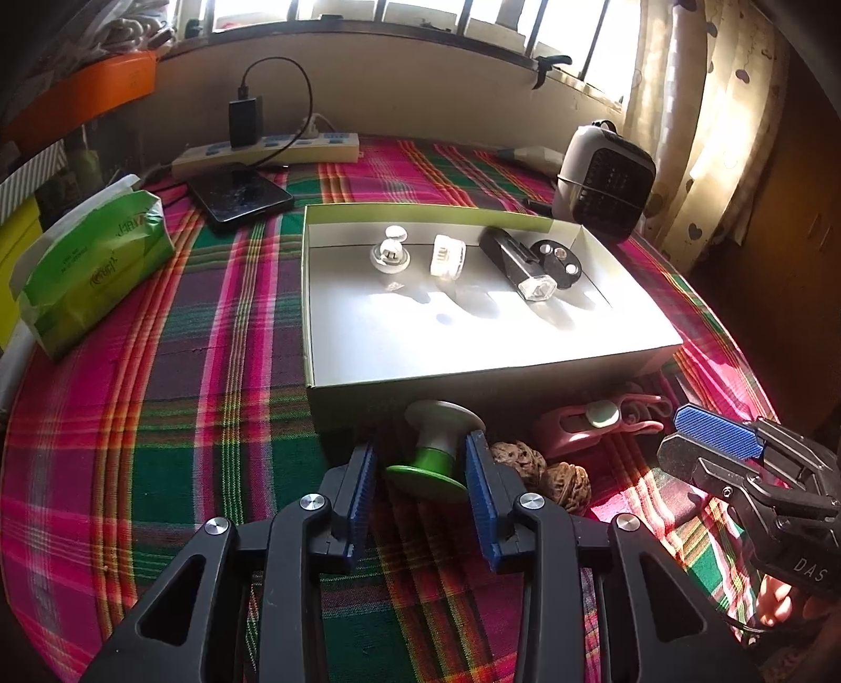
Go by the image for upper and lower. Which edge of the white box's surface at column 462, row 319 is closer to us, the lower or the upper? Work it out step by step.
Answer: Normal (right, down, forward): x=0.18, y=-0.64, z=-0.75
Result: lower
